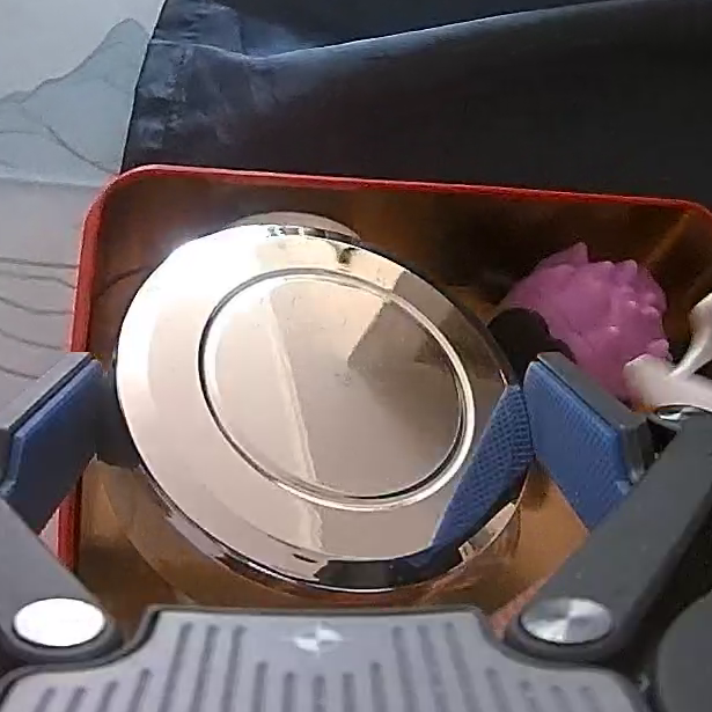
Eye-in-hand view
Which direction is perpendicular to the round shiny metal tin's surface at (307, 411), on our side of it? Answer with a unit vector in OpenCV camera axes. x=0.32, y=-0.54, z=-0.78
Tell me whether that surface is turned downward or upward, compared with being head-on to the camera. Upward.
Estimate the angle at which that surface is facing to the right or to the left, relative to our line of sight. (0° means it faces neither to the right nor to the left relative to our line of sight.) To the right by 19 degrees.
